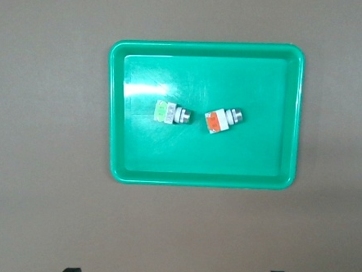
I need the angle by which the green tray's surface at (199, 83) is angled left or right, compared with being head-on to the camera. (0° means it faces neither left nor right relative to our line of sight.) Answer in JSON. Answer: {"direction": "left", "degrees": 2}
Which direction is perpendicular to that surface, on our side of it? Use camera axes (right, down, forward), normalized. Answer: x=-0.09, y=0.07, z=-0.99
